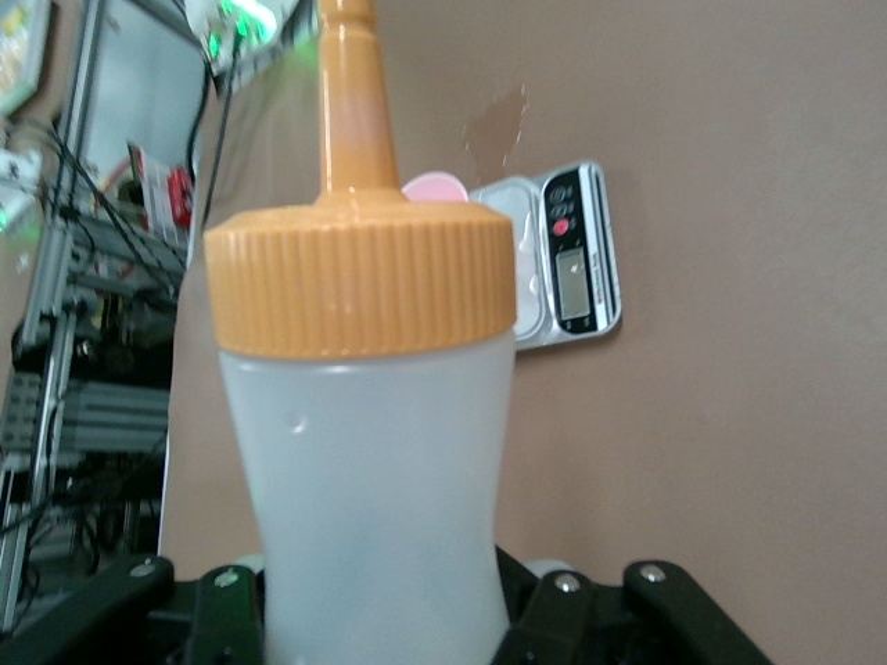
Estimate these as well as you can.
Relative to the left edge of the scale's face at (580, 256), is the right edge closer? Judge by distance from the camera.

yep

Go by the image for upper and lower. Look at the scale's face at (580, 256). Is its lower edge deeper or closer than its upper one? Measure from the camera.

closer

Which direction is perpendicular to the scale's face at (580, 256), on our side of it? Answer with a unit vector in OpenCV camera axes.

x=-0.54, y=-0.21, z=-0.82

